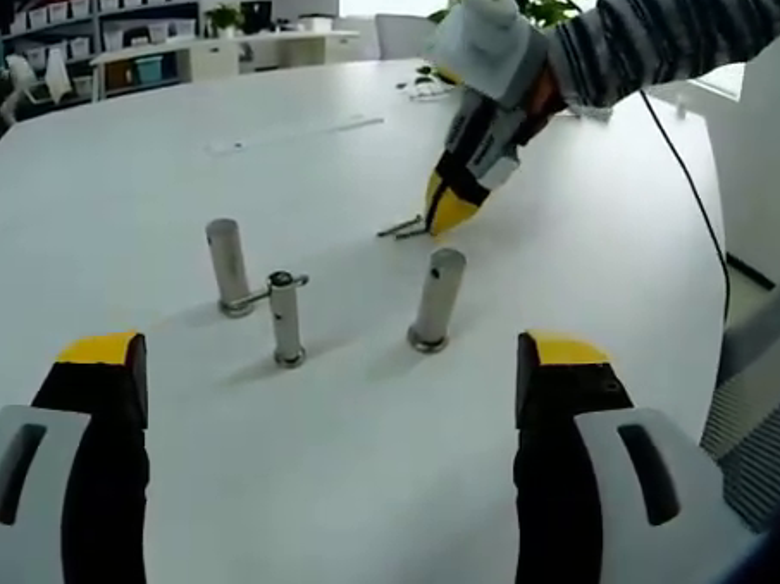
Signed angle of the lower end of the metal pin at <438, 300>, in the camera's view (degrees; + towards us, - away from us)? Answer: -44
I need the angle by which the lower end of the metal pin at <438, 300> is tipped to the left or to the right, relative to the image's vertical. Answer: To the left by 16 degrees
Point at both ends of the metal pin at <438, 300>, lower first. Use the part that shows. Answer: <422, 352> and <451, 248>
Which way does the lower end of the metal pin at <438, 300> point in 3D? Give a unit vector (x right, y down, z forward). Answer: [-0.11, 0.72, 0.69]
